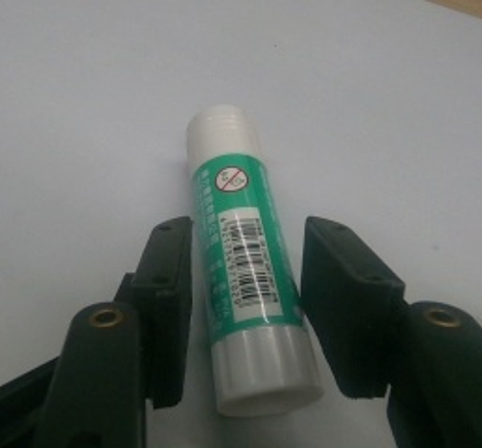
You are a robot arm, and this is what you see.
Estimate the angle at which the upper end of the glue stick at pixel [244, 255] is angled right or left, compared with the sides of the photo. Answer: left by 10 degrees
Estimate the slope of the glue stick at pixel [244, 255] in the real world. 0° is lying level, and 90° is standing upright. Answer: 2 degrees
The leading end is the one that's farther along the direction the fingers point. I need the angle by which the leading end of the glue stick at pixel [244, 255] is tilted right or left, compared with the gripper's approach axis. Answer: left by 6 degrees
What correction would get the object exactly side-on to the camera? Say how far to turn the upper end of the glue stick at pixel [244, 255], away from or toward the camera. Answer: turn it toward the camera by 36 degrees
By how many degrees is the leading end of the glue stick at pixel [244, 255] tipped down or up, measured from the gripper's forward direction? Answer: up by 36 degrees
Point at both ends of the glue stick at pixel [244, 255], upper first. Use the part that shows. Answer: [218, 106] and [272, 414]
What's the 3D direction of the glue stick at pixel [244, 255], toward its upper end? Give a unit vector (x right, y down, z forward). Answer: [-0.14, -0.80, 0.58]
